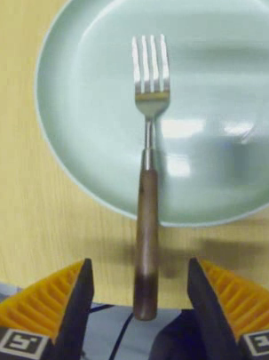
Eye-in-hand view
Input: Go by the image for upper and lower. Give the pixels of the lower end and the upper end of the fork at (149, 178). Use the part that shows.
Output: (145, 320) and (152, 34)
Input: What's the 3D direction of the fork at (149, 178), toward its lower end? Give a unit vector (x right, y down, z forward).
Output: [-0.03, 0.98, -0.18]
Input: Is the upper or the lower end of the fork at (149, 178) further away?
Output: the upper end
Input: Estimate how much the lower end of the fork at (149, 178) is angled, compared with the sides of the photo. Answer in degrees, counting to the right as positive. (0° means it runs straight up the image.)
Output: -1
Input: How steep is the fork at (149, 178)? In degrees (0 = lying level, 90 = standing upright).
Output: 16°
